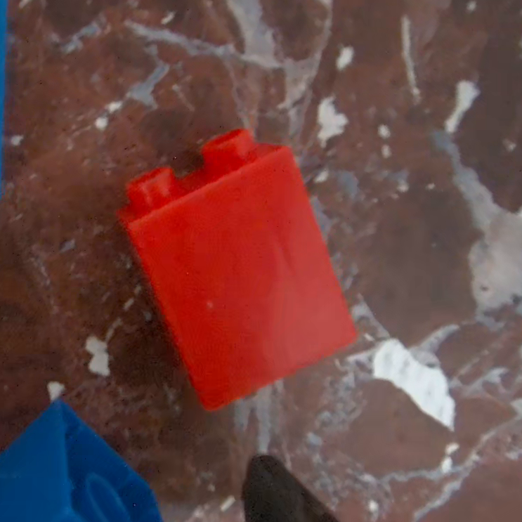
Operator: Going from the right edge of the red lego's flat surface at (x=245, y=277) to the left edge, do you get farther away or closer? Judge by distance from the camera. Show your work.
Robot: Normal (right, down, forward): (0.42, 0.26, -0.87)
Result: Closer
